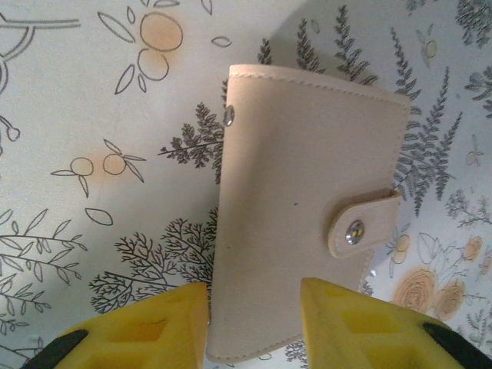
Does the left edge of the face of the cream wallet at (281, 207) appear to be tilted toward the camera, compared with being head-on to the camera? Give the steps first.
Normal (right, down, forward): [0.37, 0.29, -0.88]
Result: yes
